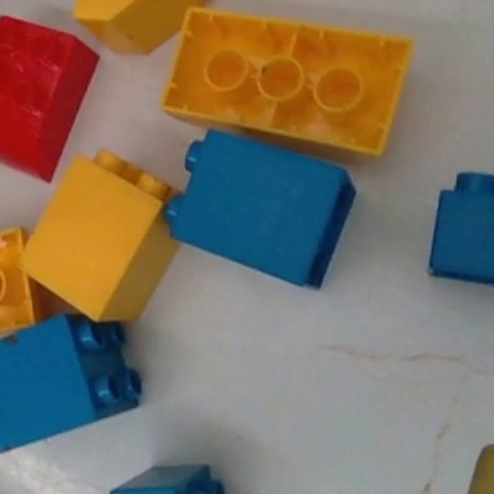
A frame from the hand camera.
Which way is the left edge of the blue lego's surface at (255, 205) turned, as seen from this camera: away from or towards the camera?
away
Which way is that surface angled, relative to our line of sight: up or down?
up
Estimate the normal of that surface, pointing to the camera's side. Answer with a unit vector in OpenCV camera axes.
x=-0.23, y=-0.10, z=-0.97
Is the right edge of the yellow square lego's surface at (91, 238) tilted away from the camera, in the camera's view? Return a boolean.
false
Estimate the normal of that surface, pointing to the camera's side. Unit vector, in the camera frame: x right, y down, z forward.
x=-0.22, y=-0.10, z=-0.97
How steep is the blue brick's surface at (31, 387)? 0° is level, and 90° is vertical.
0 degrees
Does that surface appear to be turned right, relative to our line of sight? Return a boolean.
false
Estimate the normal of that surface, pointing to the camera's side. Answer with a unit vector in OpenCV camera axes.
x=-0.23, y=-0.08, z=-0.97
